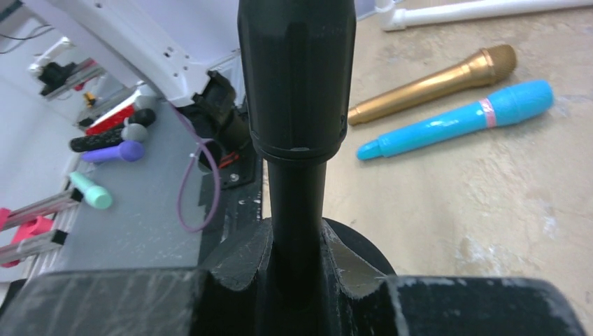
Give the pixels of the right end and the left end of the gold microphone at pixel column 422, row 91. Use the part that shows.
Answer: column 515, row 56 and column 347, row 119
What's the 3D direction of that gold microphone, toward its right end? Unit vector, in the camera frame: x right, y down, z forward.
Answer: [0.86, -0.28, -0.43]
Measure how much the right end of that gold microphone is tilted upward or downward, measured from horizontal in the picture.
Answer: upward by 21°
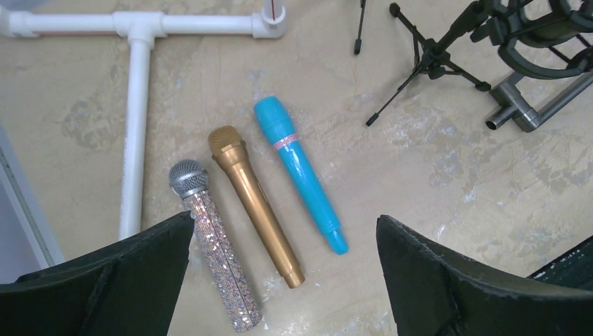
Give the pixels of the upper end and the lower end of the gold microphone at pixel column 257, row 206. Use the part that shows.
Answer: column 218, row 128 and column 298, row 285
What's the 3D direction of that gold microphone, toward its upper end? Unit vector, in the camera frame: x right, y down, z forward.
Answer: [-0.46, -0.89, 0.01]
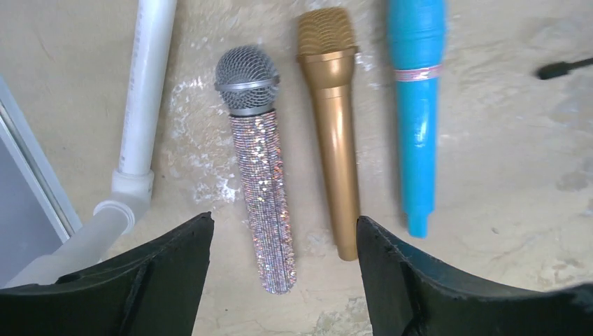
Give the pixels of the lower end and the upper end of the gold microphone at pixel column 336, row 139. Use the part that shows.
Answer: column 348, row 260 and column 322, row 8
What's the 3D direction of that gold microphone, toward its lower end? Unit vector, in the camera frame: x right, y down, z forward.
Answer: [0.16, 0.88, 0.45]
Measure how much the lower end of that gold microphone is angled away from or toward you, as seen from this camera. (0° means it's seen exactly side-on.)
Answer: away from me by 26°
